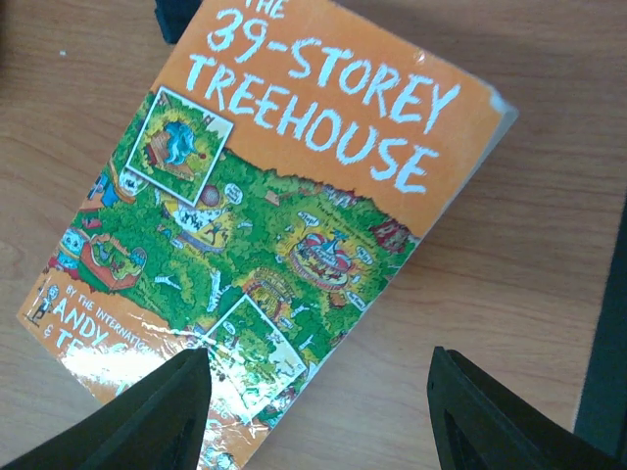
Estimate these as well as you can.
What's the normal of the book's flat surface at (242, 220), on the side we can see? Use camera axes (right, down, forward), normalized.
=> [-0.27, 0.04, -0.96]
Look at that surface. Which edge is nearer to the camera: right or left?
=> right
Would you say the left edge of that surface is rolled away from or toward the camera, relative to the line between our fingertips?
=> away
